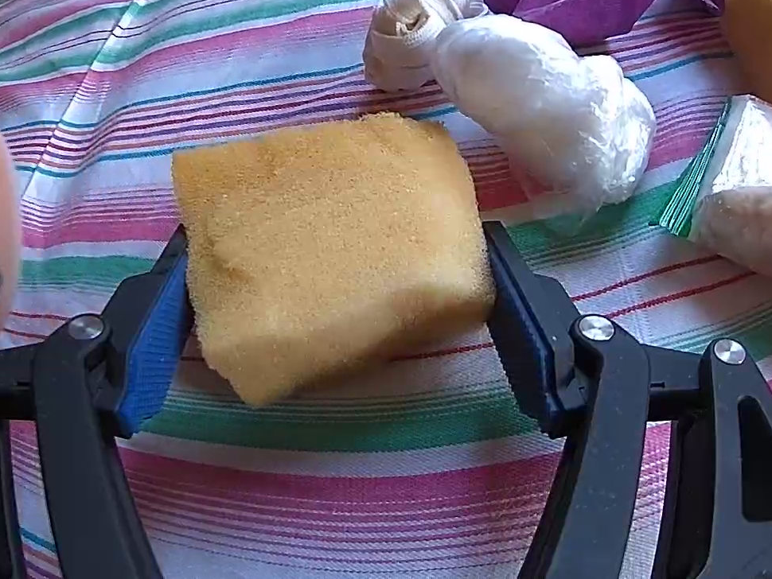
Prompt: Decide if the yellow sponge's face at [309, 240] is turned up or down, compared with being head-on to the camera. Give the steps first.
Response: Normal (right, down, forward): (-0.01, -0.43, -0.91)
Result: Up

